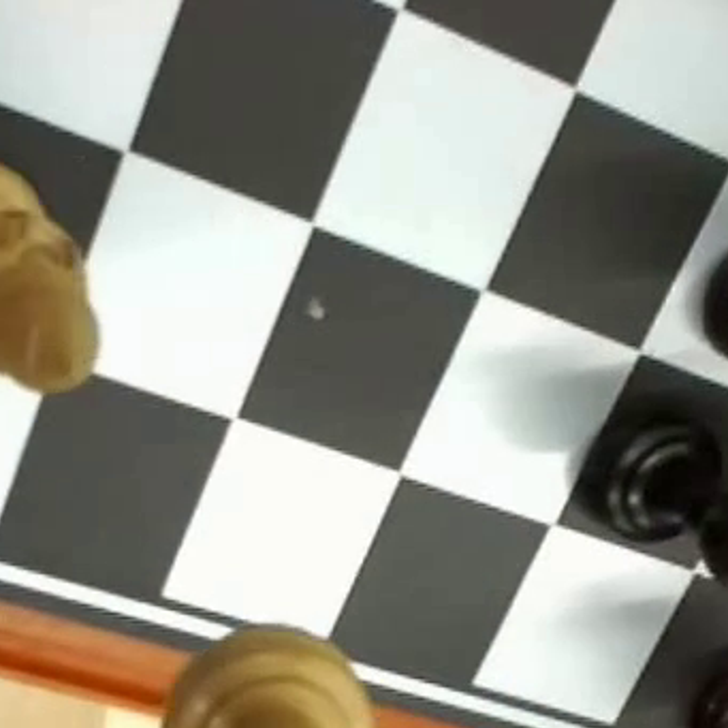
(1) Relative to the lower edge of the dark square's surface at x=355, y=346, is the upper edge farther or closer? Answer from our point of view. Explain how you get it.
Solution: Normal (right, down, forward): x=0.38, y=0.25, z=-0.89
Result: Closer
